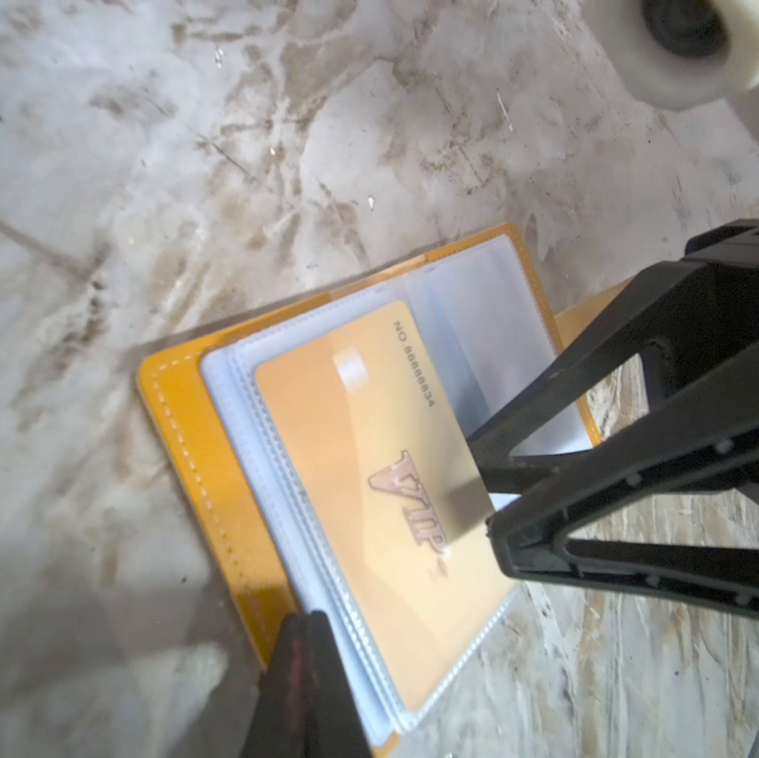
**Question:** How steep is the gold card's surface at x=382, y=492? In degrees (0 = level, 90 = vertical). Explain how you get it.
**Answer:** Normal (right, down, forward): x=0.61, y=-0.20, z=-0.77
Up: x=0.64, y=-0.23, z=-0.74
Result: 3 deg

